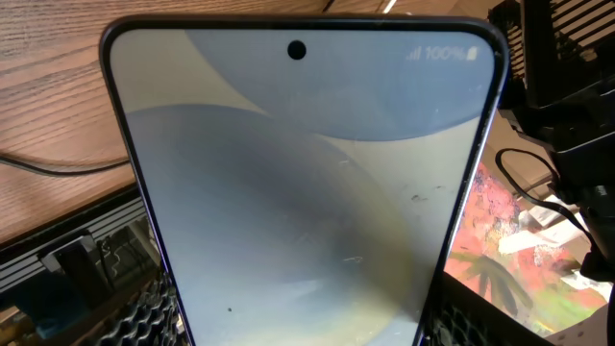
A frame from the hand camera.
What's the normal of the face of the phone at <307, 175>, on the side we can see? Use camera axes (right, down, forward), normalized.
(-0.01, 0.45, -0.89)
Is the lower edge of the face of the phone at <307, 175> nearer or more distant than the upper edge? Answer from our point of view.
More distant
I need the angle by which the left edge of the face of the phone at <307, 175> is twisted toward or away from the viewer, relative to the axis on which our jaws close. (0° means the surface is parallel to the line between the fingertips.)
0 deg
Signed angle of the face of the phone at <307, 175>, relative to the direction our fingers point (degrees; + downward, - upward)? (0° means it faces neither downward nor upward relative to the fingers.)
1
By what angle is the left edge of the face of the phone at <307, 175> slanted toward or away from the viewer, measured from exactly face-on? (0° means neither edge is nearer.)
0 deg
